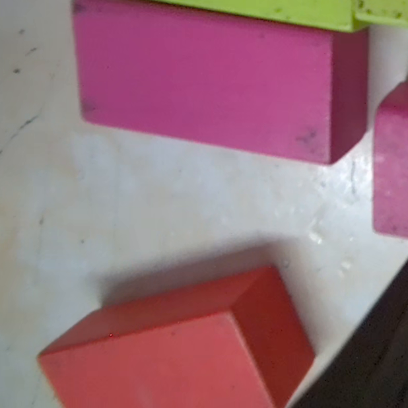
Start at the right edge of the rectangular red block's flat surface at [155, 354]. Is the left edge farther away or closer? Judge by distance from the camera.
farther away
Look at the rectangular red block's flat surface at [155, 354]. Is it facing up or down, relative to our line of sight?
down
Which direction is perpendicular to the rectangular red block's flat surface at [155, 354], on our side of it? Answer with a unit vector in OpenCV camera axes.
(-0.64, 0.47, -0.61)
